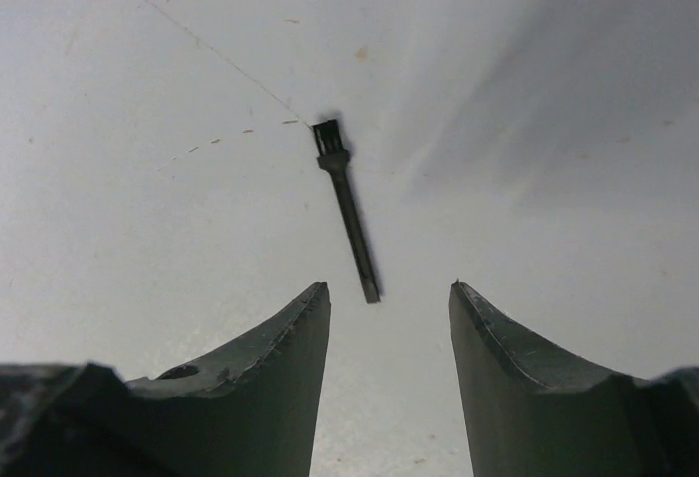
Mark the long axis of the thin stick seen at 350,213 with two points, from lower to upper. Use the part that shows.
375,303 and 323,121
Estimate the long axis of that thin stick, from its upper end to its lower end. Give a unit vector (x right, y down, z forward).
(0.27, 0.93, 0.25)
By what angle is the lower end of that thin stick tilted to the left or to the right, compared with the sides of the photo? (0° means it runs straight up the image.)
16 deg right.
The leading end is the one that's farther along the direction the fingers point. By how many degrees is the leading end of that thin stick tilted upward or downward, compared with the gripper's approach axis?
56 deg up.
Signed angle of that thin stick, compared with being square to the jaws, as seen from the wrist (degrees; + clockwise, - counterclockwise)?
-17
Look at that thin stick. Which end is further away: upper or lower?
Lower.
